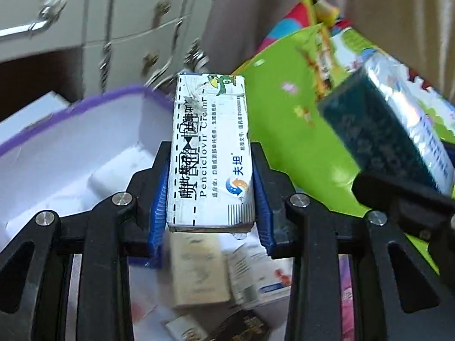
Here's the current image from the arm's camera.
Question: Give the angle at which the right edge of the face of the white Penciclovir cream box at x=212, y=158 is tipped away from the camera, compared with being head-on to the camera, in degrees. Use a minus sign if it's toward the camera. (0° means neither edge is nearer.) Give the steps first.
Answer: Normal (right, down, forward): x=0.10, y=-0.32, z=-0.94
Result: 3

